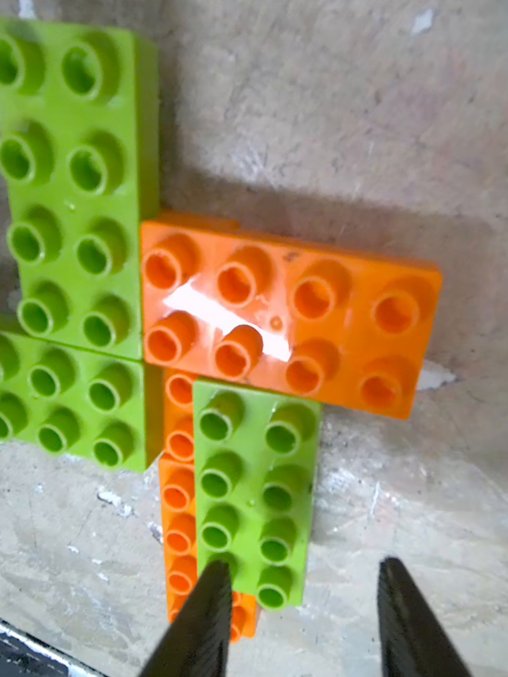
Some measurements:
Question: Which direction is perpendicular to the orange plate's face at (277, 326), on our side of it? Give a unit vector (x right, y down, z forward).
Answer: (-0.30, 0.34, -0.89)

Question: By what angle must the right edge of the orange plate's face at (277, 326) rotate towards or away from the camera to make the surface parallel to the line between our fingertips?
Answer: Turn it away from the camera by 11 degrees.

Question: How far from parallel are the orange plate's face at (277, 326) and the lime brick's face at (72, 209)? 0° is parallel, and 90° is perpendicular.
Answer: 2 degrees.

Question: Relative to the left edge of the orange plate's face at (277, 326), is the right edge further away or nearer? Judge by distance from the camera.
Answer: Nearer.

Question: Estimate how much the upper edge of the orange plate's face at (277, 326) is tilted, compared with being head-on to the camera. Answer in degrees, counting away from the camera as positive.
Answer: -19

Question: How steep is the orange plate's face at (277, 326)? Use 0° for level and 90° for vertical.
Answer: 1 degree.

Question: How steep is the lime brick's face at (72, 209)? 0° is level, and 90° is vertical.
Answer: 2 degrees.

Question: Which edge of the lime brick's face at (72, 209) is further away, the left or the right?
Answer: Left.

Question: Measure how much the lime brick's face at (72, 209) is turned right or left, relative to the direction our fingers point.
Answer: Left by 9 degrees.

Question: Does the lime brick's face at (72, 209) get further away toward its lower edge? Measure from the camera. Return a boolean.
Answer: True

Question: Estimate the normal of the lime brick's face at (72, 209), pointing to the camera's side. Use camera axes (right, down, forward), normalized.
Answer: (-0.27, 0.34, -0.90)

